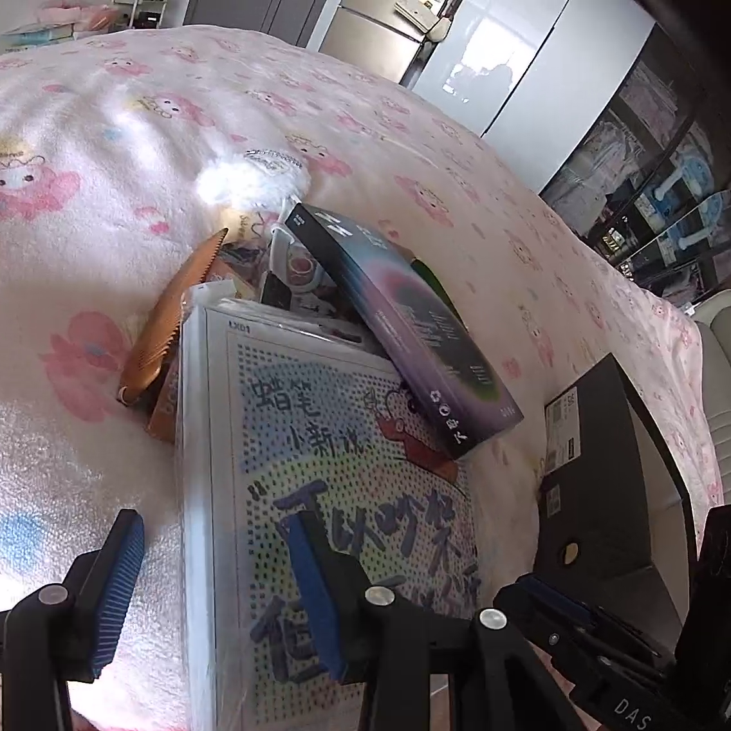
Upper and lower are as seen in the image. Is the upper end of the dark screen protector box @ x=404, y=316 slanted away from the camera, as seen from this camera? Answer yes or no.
Yes
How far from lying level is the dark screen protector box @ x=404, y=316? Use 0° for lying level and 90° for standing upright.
8°
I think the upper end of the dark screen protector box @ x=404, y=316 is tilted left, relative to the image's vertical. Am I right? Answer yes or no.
Yes
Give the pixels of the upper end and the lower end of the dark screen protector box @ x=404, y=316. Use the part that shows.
x=300, y=201 and x=492, y=443
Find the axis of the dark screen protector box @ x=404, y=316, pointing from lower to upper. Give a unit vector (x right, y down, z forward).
x=-0.55, y=-0.78, z=0.28
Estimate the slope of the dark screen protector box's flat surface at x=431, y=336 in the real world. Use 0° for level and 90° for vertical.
11°
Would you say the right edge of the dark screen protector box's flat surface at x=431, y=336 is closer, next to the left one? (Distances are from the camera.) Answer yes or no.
No
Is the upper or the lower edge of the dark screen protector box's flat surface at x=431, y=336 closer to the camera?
Lower
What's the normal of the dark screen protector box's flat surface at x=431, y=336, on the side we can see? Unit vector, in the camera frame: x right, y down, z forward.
x=0.60, y=-0.60, z=-0.53
